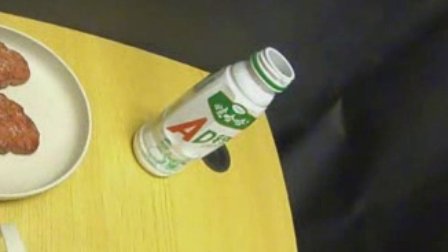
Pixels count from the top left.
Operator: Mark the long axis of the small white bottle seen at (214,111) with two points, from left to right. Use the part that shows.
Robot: (140,165) and (285,58)
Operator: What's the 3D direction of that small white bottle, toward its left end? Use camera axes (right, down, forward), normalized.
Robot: [-0.70, 0.54, 0.48]
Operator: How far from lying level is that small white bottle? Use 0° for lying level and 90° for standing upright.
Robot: 86°
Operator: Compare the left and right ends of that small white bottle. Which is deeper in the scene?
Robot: Left
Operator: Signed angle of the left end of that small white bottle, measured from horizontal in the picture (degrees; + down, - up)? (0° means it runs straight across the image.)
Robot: 37
